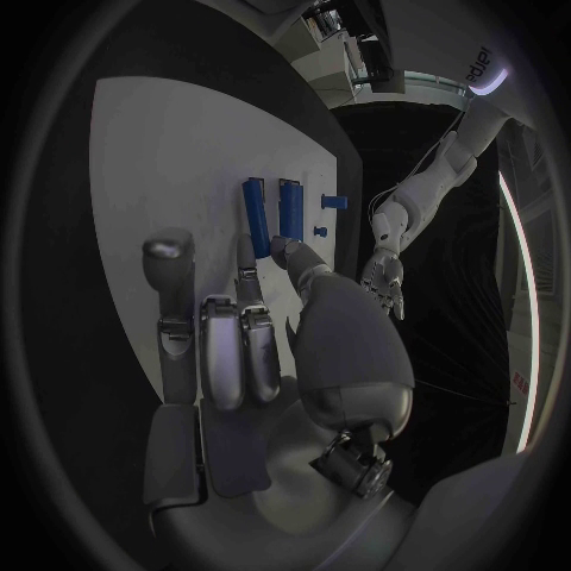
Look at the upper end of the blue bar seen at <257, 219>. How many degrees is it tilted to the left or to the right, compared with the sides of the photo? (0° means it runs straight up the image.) 9° left
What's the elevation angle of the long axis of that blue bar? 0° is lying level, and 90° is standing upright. 6°
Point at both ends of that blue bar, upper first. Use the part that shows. <251, 179> and <263, 257>
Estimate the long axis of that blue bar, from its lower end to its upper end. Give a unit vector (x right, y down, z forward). [-0.15, -0.92, -0.36]
